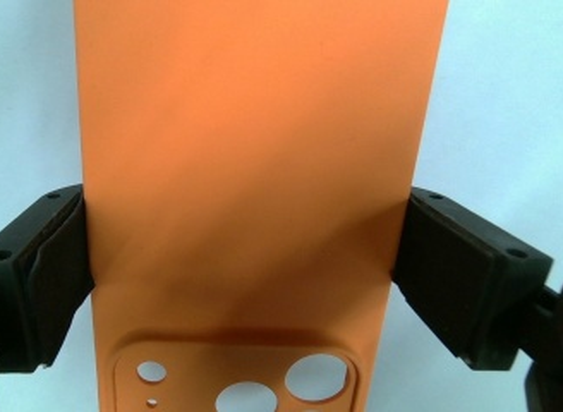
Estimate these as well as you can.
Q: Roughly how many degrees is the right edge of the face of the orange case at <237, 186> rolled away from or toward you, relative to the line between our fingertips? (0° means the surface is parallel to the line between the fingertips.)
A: 0 deg.
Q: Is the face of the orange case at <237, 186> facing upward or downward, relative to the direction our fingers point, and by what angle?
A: 0 deg.
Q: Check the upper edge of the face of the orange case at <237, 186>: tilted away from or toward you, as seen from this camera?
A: Toward me.
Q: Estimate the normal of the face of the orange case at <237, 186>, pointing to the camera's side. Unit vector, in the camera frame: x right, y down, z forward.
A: (0.16, 0.30, -0.94)
